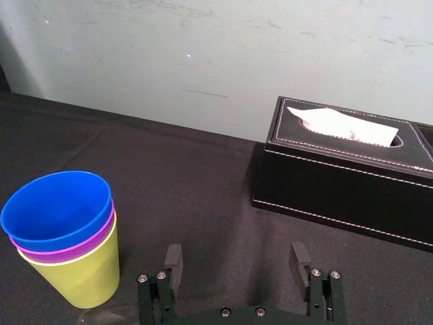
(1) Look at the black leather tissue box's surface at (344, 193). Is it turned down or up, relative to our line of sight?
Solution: down
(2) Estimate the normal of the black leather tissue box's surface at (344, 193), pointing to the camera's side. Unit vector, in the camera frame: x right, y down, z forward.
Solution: x=-0.28, y=0.58, z=-0.77
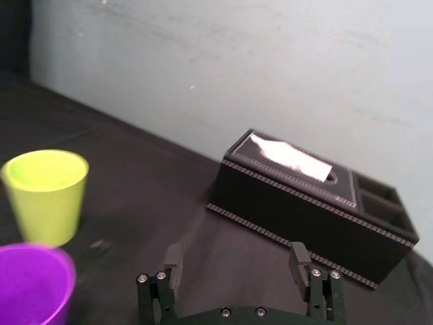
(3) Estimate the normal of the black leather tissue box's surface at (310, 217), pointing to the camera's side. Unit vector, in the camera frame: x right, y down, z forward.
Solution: x=-0.37, y=0.38, z=-0.85
